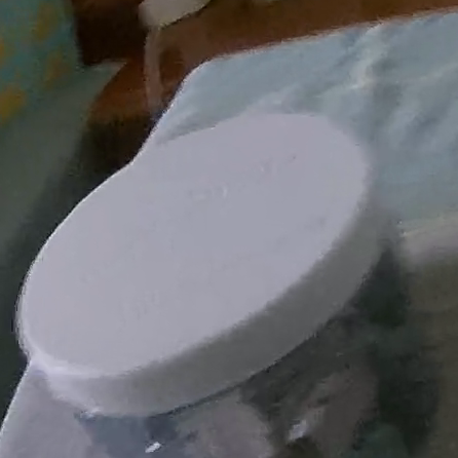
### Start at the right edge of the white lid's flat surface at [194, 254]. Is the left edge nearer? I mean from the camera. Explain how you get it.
Normal (right, down, forward): (-0.37, -0.78, -0.51)
Result: no

